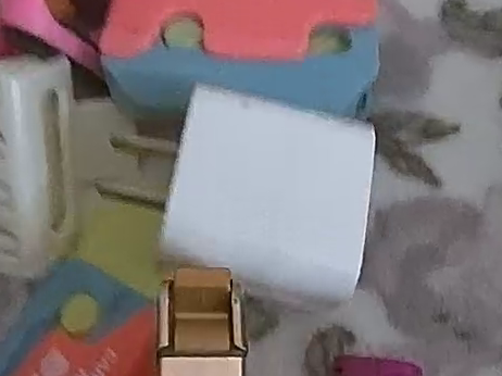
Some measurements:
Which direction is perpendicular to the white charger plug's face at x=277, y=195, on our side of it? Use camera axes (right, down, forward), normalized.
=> [0.27, -0.31, -0.91]
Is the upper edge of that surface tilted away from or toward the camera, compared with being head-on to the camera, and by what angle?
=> 19 degrees away.
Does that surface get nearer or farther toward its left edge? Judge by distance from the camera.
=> Nearer.
